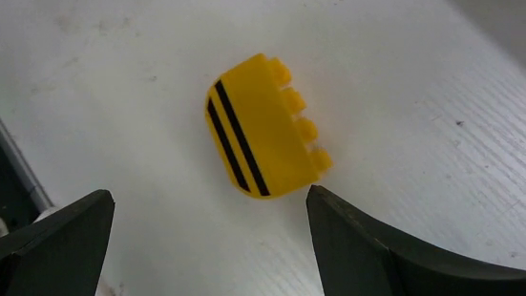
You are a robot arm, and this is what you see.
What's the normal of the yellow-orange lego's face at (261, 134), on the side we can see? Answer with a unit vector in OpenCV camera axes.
[-0.29, -0.01, -0.96]
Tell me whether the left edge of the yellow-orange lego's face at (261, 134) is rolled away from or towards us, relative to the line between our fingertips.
away
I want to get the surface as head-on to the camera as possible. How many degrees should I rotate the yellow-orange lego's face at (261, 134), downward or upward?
turn it 3 degrees down
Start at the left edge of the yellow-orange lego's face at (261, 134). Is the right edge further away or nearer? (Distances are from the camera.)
nearer
